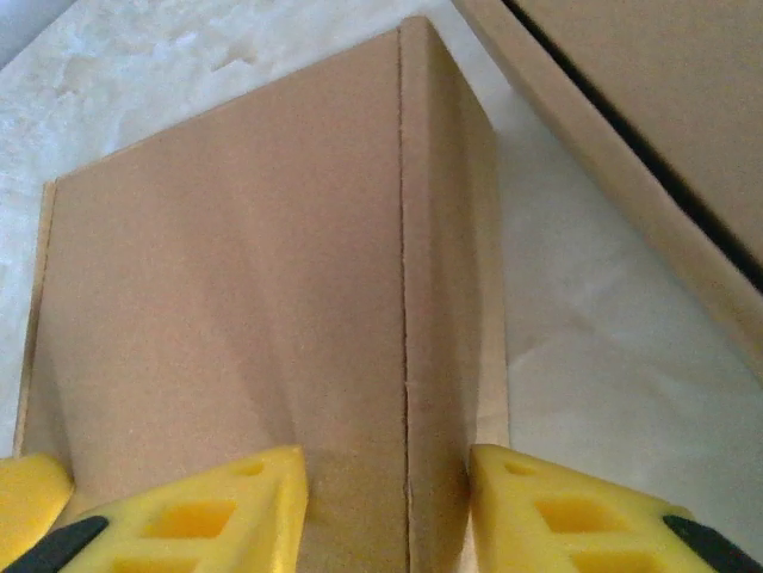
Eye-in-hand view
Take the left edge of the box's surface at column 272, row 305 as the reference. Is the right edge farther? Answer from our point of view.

no

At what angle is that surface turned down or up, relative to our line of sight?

up by 10 degrees

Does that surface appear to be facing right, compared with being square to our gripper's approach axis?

no

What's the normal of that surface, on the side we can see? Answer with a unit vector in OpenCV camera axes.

[-0.49, -0.16, -0.85]

